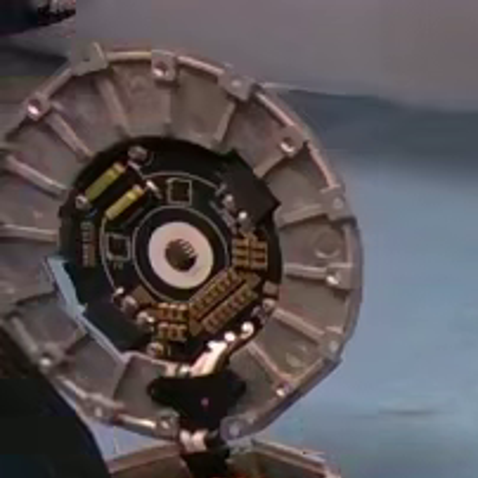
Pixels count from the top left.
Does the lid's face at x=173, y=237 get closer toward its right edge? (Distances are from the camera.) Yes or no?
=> yes
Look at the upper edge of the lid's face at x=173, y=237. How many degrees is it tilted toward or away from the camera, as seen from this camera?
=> 0 degrees
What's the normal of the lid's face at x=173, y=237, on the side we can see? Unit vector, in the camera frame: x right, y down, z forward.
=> (-0.13, 0.00, -0.99)
